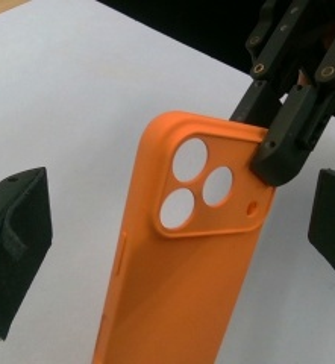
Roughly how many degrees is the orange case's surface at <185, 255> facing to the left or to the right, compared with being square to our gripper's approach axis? 28° to the right
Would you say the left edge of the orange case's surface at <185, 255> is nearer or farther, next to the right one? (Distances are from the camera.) nearer
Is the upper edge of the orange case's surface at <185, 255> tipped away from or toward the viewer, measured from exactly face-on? toward the viewer
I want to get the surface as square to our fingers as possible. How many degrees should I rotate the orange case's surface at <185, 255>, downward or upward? turn it 5° upward
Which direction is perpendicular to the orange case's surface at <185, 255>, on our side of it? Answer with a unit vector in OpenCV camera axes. [0.52, 0.34, -0.79]
